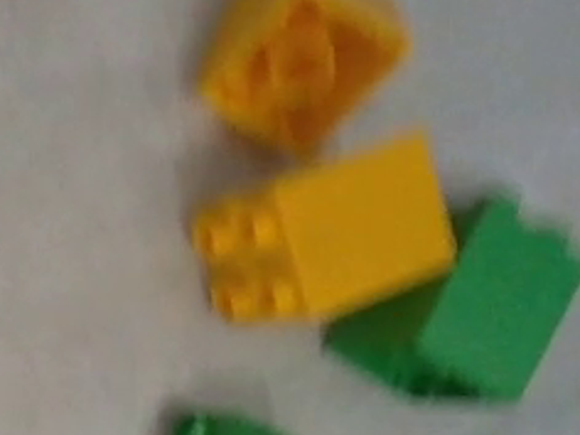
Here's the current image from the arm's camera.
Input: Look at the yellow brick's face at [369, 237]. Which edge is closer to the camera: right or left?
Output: the left edge
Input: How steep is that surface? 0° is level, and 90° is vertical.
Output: 1°
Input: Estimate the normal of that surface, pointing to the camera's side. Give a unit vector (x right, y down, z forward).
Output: x=0.56, y=-0.11, z=-0.82
